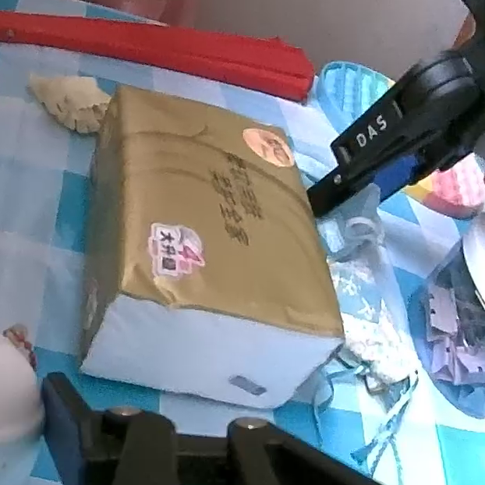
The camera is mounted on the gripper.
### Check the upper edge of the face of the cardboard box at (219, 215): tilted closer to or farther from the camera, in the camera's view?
farther from the camera

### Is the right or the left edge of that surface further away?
the right edge

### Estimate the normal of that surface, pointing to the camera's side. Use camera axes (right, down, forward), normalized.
(0.44, -0.66, -0.62)

